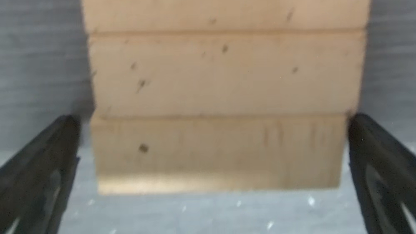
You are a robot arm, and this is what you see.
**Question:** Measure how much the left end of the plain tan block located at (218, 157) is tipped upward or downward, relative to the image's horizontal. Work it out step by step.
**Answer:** Ends: left (84, 160); right (354, 153)
Result: 2° down

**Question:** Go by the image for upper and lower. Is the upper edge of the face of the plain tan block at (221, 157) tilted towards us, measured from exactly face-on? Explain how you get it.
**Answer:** Normal (right, down, forward): x=0.01, y=0.64, z=-0.77
Result: yes

